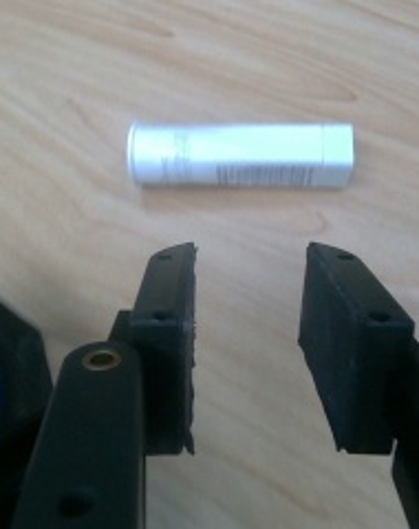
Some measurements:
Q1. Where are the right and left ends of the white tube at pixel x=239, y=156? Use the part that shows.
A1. x=354, y=156 and x=127, y=156

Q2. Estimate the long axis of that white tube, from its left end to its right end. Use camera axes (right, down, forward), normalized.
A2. x=1.00, y=0.02, z=-0.09

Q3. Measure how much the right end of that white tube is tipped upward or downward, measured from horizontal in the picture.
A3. 0 degrees

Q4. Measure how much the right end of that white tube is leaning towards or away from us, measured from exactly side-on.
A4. towards us by 2 degrees

